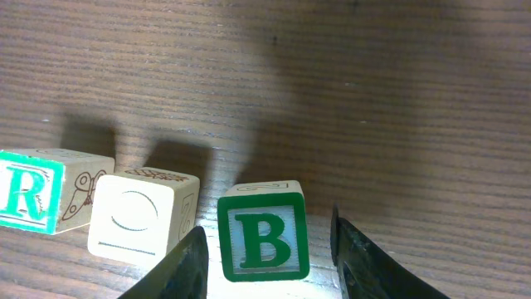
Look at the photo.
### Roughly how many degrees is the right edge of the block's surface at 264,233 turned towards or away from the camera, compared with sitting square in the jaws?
Towards the camera by 3°.

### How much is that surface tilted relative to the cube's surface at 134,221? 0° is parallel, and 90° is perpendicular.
1°.

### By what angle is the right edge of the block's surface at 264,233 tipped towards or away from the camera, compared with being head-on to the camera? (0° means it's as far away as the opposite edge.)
Towards the camera by 4°.

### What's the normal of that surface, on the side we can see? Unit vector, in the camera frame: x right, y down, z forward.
[-0.06, 0.02, -1.00]

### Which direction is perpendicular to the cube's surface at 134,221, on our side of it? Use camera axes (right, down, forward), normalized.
[-0.05, 0.01, -1.00]

